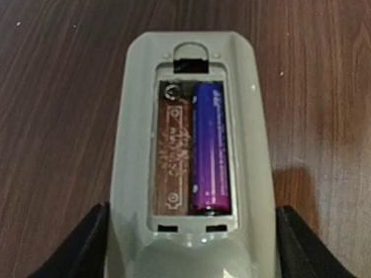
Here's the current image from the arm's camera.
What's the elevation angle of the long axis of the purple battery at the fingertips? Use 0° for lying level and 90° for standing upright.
3 degrees
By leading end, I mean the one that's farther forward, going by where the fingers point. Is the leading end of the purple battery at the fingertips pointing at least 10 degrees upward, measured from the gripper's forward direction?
yes
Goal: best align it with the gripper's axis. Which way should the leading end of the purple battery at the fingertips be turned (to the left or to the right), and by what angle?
0 degrees
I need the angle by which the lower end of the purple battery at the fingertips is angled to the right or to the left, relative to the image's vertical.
2 degrees right
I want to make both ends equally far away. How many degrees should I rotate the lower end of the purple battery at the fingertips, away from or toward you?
turn it 26 degrees away from me
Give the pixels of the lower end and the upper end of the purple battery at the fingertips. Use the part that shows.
(211, 214) and (208, 83)
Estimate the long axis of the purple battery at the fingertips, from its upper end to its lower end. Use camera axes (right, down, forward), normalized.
(-0.01, 0.90, -0.44)
